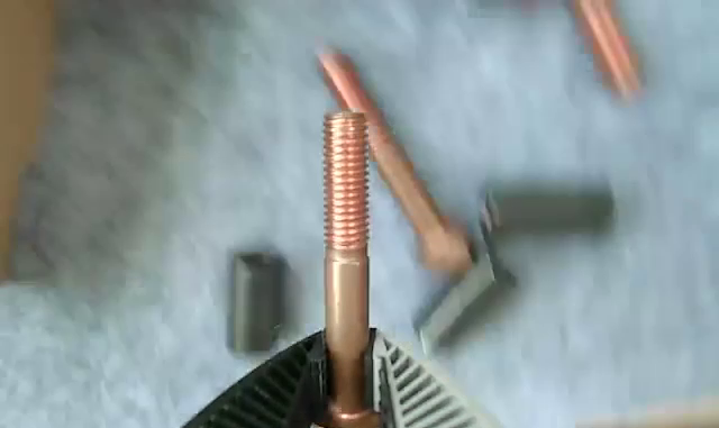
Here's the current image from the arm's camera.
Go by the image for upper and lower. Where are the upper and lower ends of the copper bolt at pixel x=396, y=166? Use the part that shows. x=327, y=49 and x=459, y=275
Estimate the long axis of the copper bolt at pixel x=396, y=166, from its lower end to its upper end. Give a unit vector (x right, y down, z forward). [-0.52, -0.85, -0.09]
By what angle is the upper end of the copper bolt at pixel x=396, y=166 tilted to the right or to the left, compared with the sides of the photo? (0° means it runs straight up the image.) 30 degrees to the left.
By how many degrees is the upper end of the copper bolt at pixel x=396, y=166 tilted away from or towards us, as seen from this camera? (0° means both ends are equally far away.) 3 degrees towards us.
